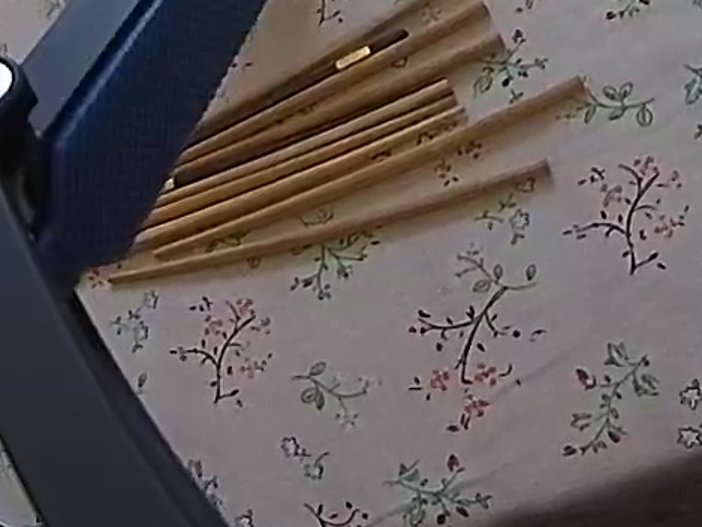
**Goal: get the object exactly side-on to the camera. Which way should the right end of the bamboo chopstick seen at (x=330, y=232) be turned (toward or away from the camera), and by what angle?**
turn it away from the camera by 20°

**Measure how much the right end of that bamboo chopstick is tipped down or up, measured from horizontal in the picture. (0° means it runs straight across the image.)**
up by 14°

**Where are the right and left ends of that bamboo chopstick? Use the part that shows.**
(x=549, y=165) and (x=107, y=278)

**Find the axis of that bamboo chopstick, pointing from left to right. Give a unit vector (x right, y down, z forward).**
[0.90, -0.29, -0.31]

